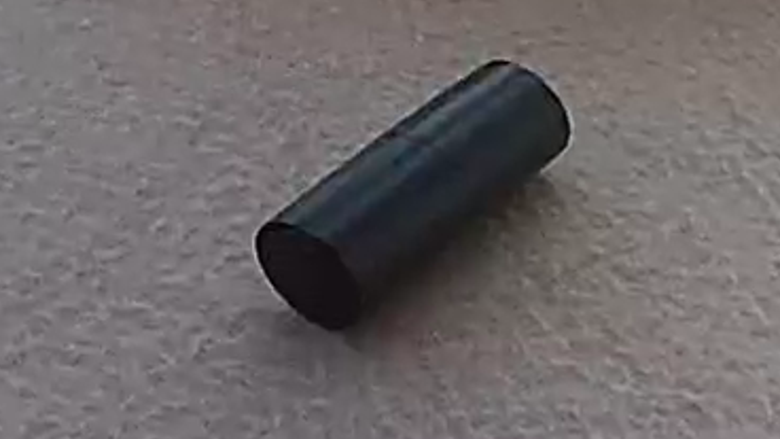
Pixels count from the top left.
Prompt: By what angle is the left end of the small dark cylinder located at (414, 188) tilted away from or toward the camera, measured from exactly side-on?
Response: Toward by 39 degrees

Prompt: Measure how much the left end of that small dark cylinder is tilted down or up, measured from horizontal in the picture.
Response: Down by 37 degrees

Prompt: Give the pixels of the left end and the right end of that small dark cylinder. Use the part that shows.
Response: (280, 294) and (550, 88)

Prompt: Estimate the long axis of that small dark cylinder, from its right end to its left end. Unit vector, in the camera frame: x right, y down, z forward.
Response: x=-0.62, y=0.52, z=-0.59

